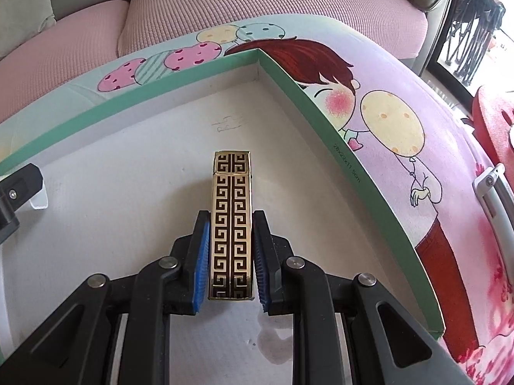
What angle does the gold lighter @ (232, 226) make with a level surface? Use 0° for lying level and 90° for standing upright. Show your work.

Ends: upper (232, 150); lower (231, 300)
Axis, lower to upper (right, down, forward): (-0.05, -0.88, 0.48)
Up: (-0.03, -0.43, -0.90)
Result: 3 deg.

